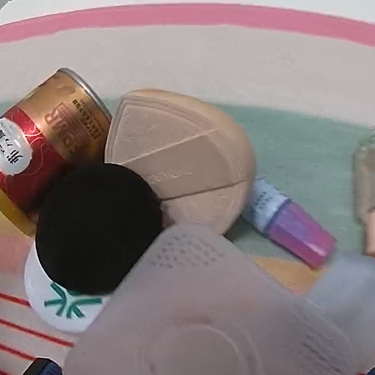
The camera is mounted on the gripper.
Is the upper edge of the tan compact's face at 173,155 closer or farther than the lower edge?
closer

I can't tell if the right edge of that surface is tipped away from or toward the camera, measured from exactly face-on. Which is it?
toward

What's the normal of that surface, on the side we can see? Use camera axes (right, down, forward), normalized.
x=-0.48, y=0.34, z=-0.81

